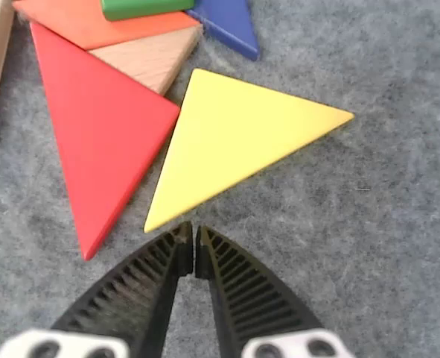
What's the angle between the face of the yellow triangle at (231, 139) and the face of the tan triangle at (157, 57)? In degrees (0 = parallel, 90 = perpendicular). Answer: 7°
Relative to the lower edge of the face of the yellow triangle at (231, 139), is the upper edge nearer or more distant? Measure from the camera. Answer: more distant
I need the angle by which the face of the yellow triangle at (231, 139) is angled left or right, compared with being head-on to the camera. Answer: right by 6°
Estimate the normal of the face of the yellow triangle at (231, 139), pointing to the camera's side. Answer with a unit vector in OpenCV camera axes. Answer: (0.07, -0.10, -0.99)
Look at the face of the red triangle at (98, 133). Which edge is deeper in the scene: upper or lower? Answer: the upper edge
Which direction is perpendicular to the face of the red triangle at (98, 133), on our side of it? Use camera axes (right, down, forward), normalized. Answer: (0.03, -0.07, -1.00)
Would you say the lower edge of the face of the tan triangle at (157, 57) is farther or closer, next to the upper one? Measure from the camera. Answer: closer
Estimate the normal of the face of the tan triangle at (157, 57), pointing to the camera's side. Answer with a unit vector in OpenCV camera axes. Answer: (-0.05, -0.08, -1.00)
